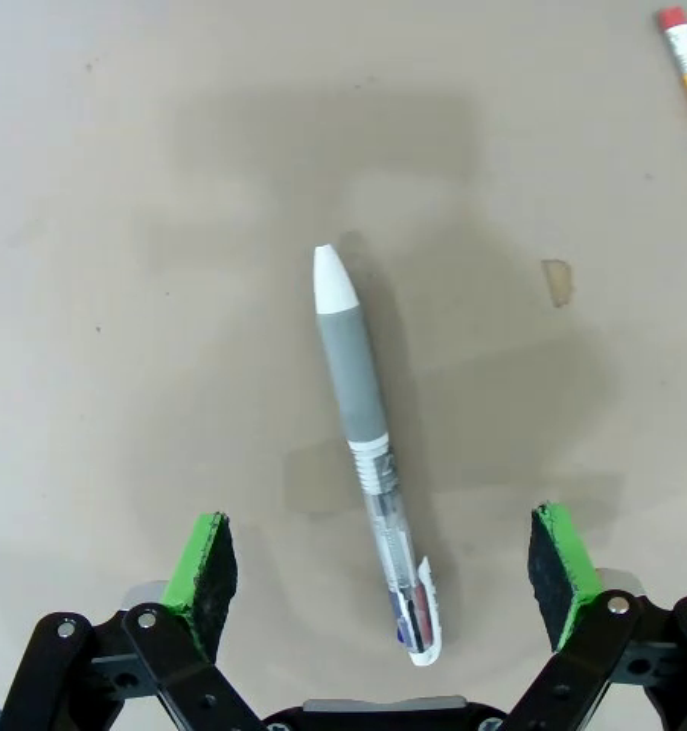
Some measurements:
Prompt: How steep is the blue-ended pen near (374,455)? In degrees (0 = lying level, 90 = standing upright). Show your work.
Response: Ends: lower (428,664); upper (321,246)
Axis, upper to lower (right, down, forward): (0.24, 0.92, 0.32)
Up: (-0.15, 0.33, -0.93)
Result: 2 degrees.

